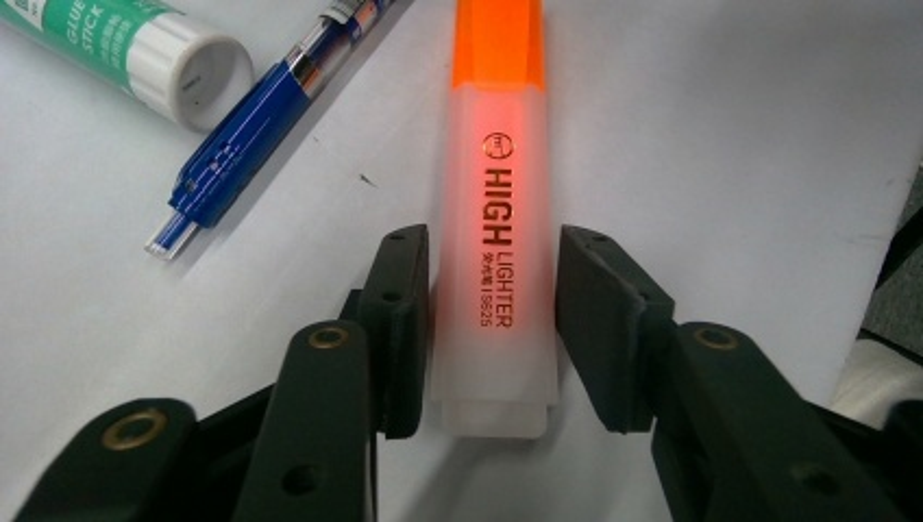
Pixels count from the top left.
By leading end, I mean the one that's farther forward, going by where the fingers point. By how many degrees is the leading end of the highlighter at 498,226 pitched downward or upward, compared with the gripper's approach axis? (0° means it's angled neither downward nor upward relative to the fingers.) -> 56° upward.
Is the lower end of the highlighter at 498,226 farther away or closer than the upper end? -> Closer.
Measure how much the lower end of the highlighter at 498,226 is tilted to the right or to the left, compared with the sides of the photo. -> 3° to the left.
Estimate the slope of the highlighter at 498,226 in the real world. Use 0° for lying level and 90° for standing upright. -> 4°.
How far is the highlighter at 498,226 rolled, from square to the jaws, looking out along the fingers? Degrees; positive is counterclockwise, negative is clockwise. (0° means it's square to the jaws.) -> -4
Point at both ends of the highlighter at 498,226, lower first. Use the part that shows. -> 488,437 and 508,0
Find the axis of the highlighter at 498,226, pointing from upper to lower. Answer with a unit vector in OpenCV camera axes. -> x=-0.06, y=0.96, z=-0.27
